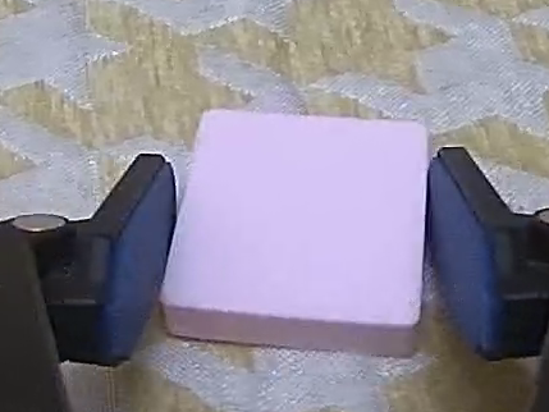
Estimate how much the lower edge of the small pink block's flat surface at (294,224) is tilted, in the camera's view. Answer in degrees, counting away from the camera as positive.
-26
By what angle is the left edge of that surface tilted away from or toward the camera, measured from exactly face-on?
away by 4 degrees
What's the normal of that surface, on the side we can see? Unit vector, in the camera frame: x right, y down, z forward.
[-0.08, -0.45, -0.89]
